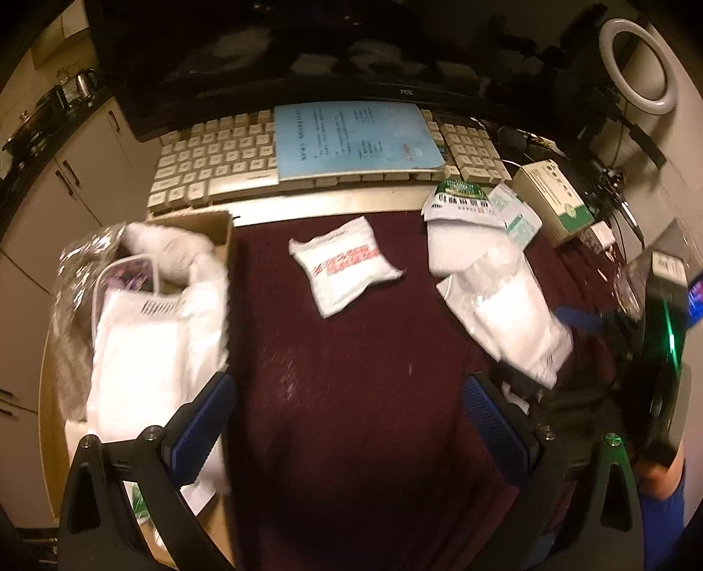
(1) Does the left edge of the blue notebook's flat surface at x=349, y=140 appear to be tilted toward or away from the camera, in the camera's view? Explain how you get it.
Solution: Normal (right, down, forward): [0.13, -0.19, -0.97]
Result: toward the camera
